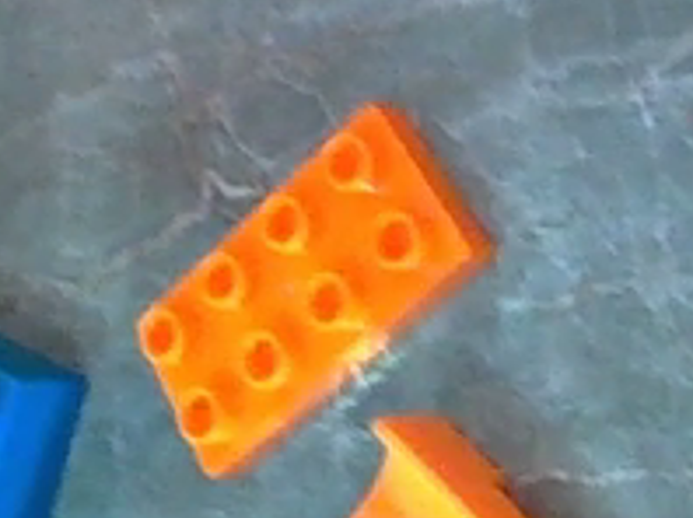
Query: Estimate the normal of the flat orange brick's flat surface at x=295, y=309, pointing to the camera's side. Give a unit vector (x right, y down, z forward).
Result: [-0.52, -0.05, -0.85]
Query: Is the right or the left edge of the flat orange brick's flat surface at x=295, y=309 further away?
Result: left
